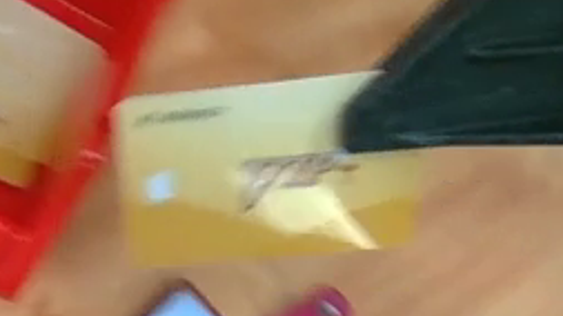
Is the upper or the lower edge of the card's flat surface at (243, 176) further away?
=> lower
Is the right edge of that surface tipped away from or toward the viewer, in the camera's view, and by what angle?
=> 7 deg away
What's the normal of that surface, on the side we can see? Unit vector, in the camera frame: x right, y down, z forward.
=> (0.15, 0.16, -0.97)
